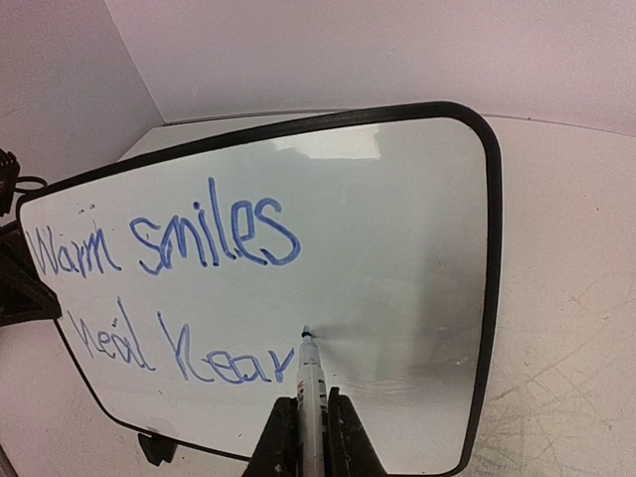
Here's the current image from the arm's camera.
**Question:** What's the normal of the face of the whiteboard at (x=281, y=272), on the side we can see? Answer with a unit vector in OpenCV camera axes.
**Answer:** (-0.25, 0.33, -0.91)

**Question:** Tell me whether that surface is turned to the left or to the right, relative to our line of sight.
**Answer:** Left

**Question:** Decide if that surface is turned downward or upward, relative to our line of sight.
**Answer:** Down

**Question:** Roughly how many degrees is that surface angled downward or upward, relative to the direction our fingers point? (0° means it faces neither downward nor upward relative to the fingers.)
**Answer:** Up by 6°

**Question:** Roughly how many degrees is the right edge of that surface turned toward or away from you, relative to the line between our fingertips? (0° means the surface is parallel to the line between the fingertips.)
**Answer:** Toward by 16°

